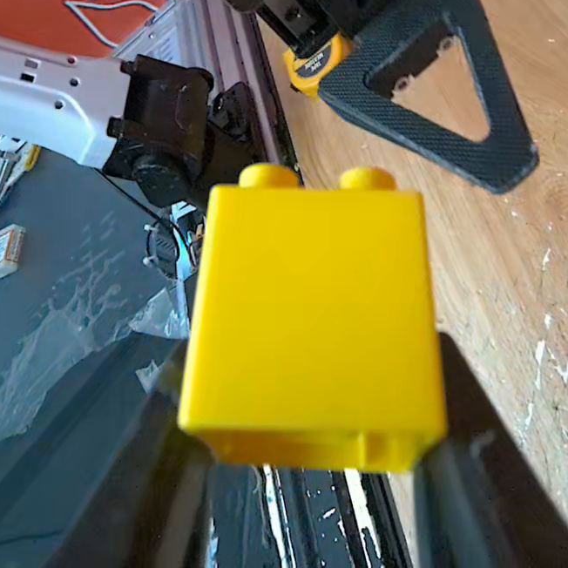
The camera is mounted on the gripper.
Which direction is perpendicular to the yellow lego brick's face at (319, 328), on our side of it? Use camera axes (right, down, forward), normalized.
x=-0.06, y=-0.28, z=-0.96

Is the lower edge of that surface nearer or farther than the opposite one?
nearer

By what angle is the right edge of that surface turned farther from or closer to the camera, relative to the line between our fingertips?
closer to the camera by 1°

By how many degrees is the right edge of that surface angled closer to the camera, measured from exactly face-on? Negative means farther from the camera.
1

